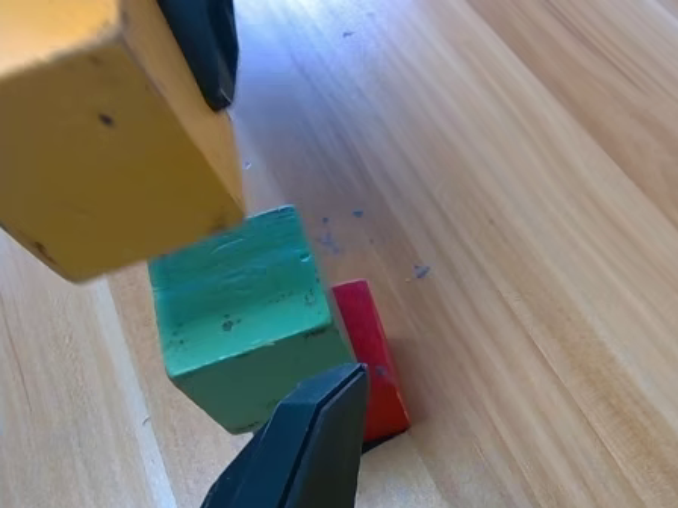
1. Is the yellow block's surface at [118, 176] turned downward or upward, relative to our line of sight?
Down.
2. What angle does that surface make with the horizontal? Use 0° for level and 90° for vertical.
86 deg.
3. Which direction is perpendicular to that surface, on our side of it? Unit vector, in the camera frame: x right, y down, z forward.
(0.24, 0.67, -0.70)
